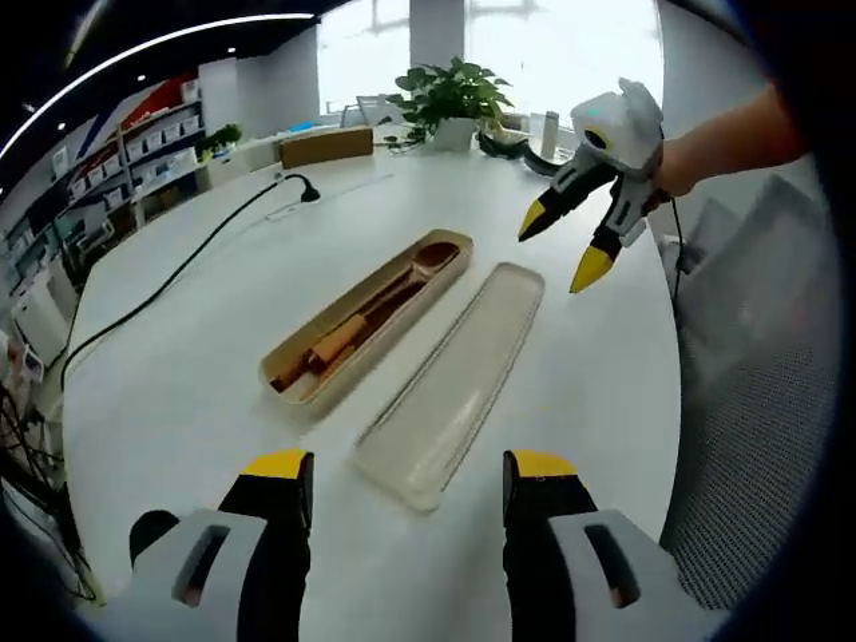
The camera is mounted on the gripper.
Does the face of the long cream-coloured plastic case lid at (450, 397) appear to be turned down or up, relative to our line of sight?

Up

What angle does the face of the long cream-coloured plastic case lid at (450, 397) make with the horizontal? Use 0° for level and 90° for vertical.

0 deg

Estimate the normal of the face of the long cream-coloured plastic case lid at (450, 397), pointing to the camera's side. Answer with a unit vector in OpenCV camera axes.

x=0.03, y=-0.72, z=-0.69

